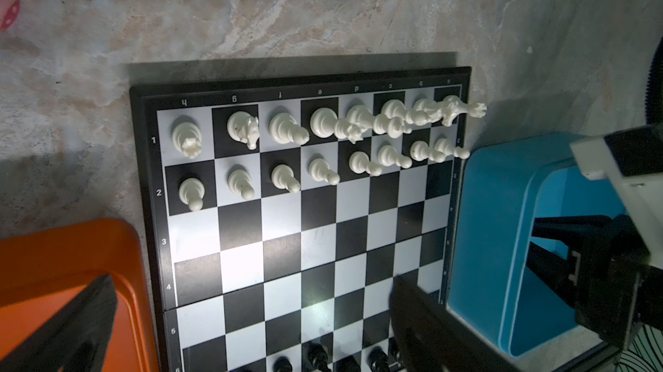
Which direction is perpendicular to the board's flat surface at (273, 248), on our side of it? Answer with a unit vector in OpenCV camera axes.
x=0.55, y=0.34, z=-0.76
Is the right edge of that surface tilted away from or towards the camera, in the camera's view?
Away.
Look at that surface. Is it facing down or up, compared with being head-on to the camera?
Down.
